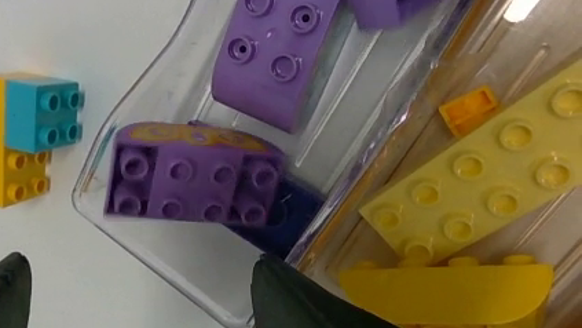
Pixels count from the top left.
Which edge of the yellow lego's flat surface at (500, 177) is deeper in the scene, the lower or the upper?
the lower edge
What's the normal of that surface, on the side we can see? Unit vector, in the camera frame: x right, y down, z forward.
x=-0.29, y=0.28, z=-0.92
